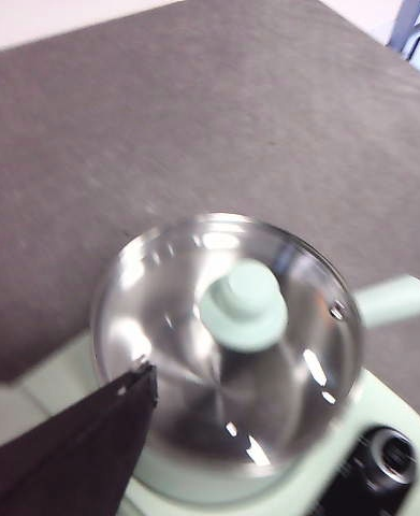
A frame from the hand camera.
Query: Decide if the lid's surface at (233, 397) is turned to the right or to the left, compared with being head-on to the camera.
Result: Right
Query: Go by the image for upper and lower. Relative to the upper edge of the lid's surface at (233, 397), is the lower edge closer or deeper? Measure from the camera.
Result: Closer
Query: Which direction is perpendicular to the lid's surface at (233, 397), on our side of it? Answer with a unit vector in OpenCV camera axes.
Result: (0.13, -0.46, -0.88)
